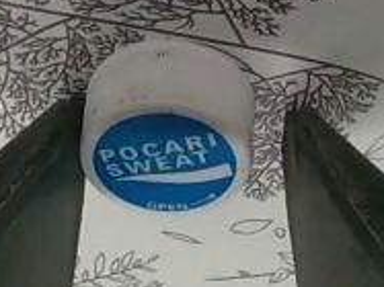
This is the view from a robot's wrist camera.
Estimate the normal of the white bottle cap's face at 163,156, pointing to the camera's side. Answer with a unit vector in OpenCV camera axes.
x=-0.03, y=0.68, z=-0.73
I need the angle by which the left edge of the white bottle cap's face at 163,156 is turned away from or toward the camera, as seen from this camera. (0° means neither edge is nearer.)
5 degrees away from the camera
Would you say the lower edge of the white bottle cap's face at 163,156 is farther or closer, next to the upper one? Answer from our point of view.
farther
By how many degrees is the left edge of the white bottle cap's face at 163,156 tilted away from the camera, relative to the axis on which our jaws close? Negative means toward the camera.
1
